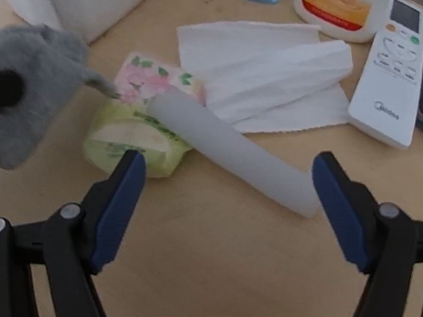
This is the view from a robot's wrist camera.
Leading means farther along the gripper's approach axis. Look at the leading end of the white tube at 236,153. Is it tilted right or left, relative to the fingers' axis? left
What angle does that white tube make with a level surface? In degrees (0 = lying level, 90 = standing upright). 12°
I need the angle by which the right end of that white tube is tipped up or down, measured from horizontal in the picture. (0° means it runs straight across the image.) down by 34°
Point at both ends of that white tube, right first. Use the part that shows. 320,207 and 155,94
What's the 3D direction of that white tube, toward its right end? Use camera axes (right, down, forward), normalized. (0.81, 0.58, -0.05)
